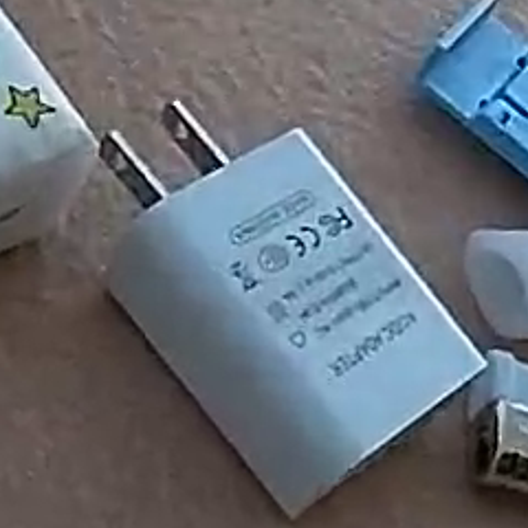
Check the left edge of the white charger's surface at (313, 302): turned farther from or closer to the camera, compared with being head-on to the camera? closer to the camera
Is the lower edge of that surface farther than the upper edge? no
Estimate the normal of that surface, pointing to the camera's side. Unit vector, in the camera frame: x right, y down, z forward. [0.37, -0.47, -0.80]
